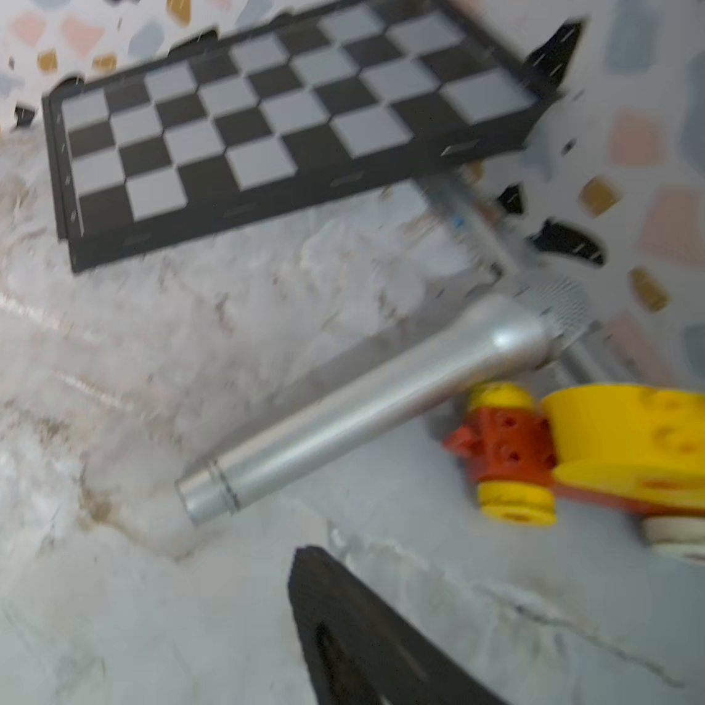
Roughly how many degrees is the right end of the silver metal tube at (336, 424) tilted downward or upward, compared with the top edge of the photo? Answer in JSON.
{"direction": "up", "degrees": 28}
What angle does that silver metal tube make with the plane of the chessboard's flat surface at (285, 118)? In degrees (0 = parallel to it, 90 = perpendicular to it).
3 degrees
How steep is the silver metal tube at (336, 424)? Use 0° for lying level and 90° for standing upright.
3 degrees
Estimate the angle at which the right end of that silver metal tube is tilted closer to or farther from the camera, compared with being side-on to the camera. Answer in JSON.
{"direction": "farther", "degrees": 22}
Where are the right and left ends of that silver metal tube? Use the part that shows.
(540, 317) and (183, 505)
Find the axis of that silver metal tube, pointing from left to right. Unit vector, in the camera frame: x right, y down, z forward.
x=0.78, y=-0.46, z=0.42
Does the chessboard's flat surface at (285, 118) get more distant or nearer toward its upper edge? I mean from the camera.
More distant
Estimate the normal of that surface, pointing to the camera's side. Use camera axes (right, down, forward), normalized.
x=0.27, y=-0.44, z=-0.86
